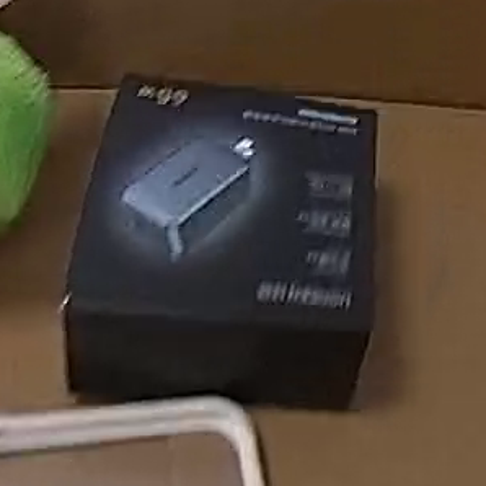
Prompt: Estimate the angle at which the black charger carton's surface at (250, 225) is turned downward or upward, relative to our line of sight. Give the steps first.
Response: Normal (right, down, forward): [0.13, -0.64, -0.75]
Result: up by 41 deg

